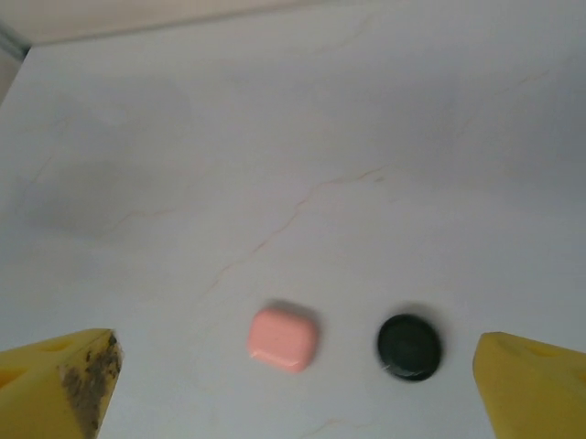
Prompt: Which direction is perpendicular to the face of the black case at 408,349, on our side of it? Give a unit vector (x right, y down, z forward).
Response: x=-0.37, y=-0.33, z=-0.87

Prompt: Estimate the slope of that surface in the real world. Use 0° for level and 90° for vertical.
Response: 2°

